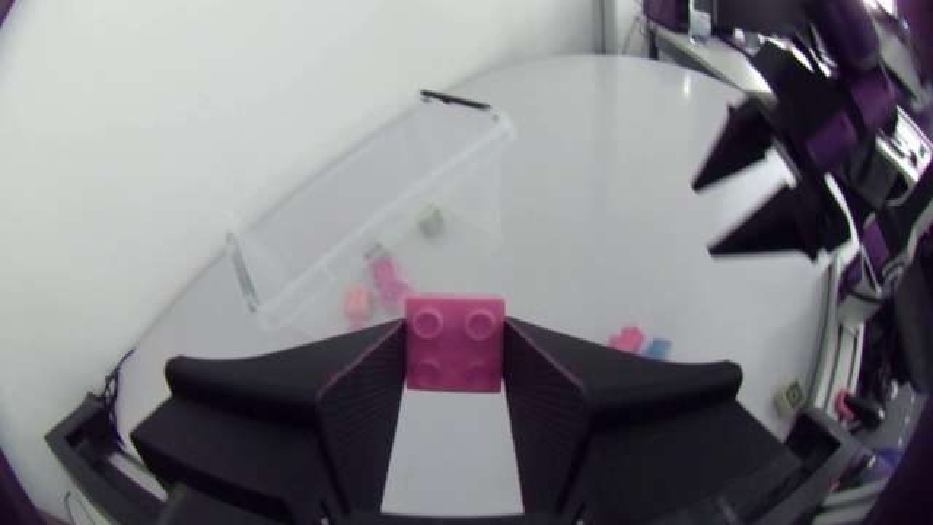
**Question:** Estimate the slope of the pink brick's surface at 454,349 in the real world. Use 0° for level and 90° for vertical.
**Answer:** 39°

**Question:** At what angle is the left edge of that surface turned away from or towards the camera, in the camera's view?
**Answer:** 3° away from the camera

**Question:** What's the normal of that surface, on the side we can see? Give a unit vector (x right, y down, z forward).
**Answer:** x=-0.01, y=0.03, z=-1.00

